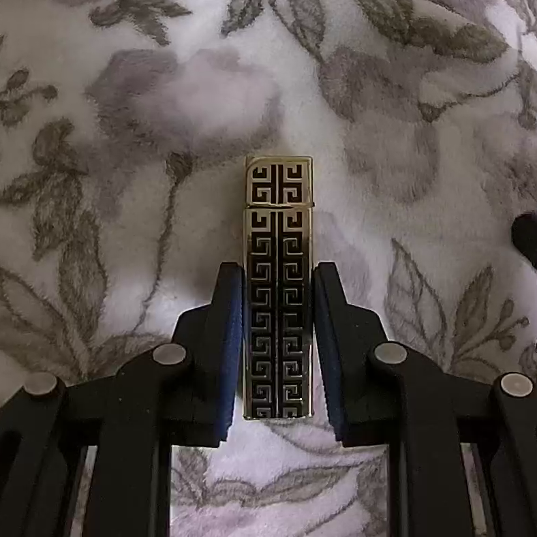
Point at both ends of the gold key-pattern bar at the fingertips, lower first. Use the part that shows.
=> (276,418) and (277,156)
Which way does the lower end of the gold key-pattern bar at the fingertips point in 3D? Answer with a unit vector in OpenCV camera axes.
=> x=0.00, y=0.99, z=0.12
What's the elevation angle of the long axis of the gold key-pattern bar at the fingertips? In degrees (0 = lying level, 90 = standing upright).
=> 6°.
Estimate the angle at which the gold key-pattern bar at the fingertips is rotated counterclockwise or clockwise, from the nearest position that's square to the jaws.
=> 0°.
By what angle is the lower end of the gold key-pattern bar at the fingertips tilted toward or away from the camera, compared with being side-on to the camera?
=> 11° away.
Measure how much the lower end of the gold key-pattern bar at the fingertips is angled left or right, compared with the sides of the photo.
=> 0°.
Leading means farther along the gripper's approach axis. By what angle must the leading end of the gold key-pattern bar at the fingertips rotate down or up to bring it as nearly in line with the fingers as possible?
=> Turn it 68° down.
